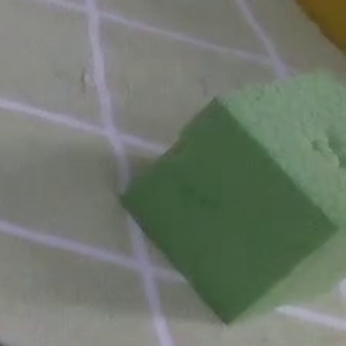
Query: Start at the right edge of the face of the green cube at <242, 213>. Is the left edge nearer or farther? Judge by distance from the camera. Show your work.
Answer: Normal (right, down, forward): (-0.57, 0.21, -0.79)
Result: farther
